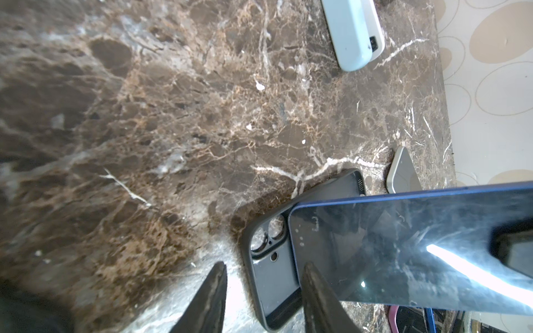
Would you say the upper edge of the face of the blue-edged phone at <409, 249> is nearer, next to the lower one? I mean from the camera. Yep.
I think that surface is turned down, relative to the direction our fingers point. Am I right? Nope.
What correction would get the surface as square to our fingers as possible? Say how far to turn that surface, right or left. Turn it right by 19°.
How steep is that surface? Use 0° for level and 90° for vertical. 53°.
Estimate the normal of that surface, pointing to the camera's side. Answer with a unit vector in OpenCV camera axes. x=-0.29, y=0.18, z=-0.94
